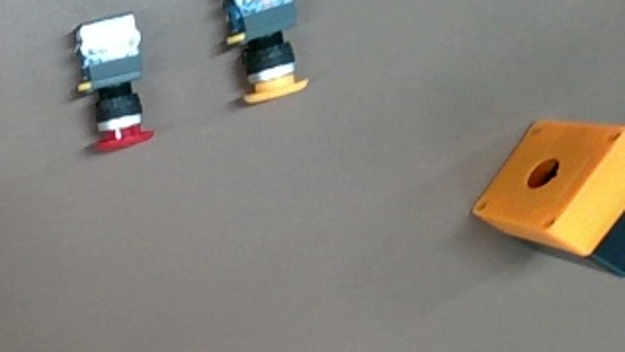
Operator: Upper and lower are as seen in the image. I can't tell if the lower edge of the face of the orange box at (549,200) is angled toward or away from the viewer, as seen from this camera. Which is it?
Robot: toward the viewer
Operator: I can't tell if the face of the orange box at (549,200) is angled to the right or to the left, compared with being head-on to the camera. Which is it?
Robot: to the left
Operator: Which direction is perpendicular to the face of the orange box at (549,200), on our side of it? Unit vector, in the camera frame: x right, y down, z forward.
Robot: (-0.76, -0.48, -0.43)
